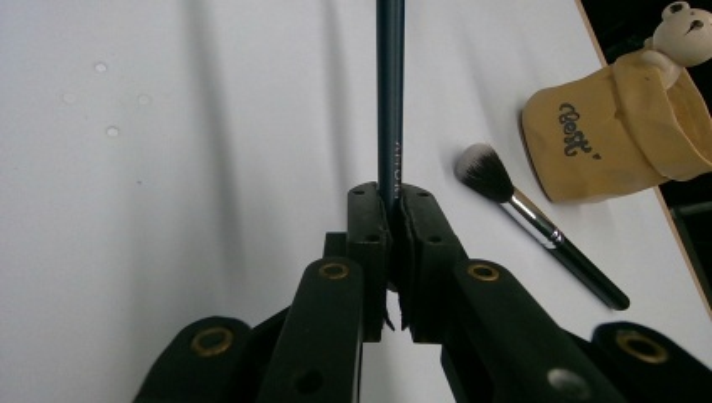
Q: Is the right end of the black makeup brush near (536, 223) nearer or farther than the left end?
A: farther
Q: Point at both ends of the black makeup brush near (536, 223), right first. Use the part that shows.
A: (624, 308) and (462, 153)
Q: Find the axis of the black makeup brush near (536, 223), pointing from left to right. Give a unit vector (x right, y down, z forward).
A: [0.75, 0.58, 0.32]
